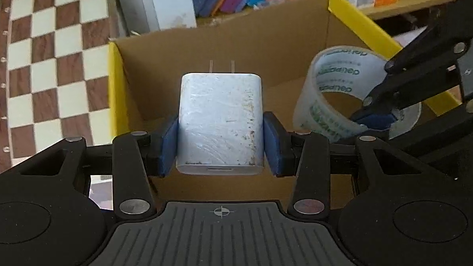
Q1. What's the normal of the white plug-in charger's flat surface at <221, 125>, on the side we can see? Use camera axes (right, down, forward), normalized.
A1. x=0.01, y=-0.30, z=-0.95

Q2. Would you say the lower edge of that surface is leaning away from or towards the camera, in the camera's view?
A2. Towards the camera.

